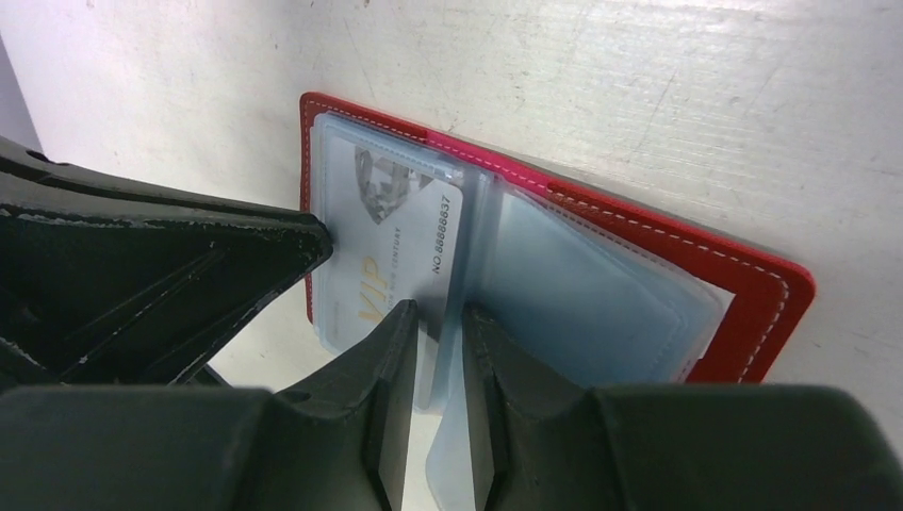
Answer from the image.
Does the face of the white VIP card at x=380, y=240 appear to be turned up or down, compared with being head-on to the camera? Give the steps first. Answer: Normal (right, down, forward): [-0.59, 0.30, -0.75]
Result: down
